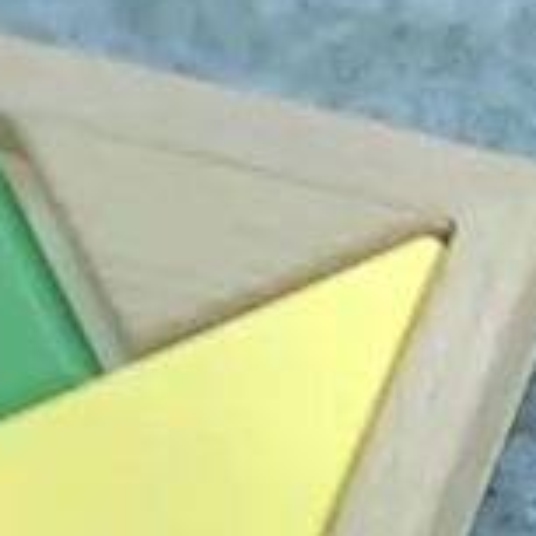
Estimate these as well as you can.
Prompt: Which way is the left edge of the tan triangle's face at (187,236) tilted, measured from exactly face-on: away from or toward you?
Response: away

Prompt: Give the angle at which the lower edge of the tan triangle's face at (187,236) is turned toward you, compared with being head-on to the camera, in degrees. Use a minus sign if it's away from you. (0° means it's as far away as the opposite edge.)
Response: 37

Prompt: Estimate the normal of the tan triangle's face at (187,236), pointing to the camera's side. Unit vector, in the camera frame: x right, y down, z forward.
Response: x=-0.32, y=-0.55, z=-0.77

